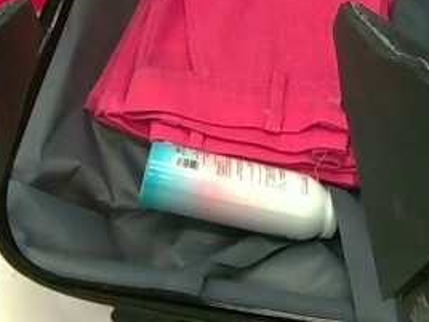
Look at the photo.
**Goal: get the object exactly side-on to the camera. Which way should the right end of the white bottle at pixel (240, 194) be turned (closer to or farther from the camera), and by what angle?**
turn it 8 deg closer to the camera

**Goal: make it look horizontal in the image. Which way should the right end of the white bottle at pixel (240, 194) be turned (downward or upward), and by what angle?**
turn it 13 deg up

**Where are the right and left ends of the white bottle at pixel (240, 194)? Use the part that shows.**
(337, 217) and (145, 171)

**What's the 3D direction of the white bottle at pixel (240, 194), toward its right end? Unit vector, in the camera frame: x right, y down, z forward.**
x=0.97, y=0.22, z=0.09

